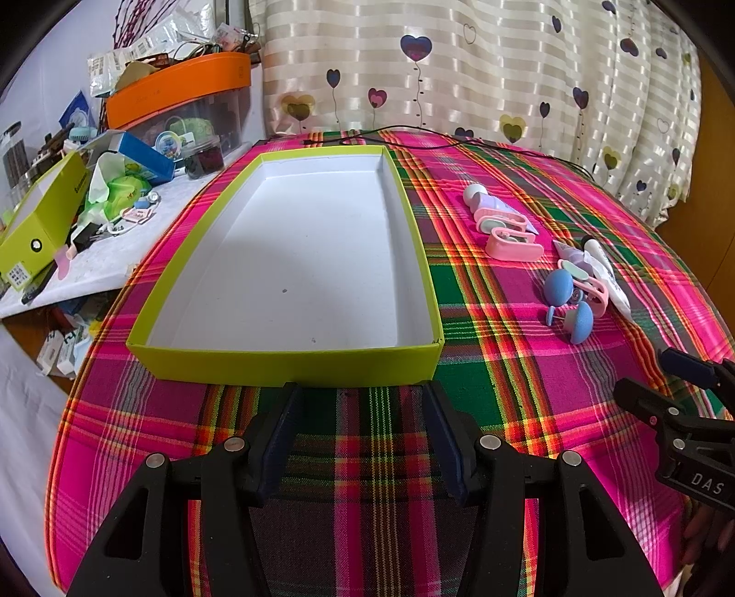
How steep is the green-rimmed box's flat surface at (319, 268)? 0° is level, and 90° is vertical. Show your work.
Normal (right, down, forward): (-0.01, -0.70, -0.72)
Up: (0.00, -0.71, -0.70)
Result: 1°
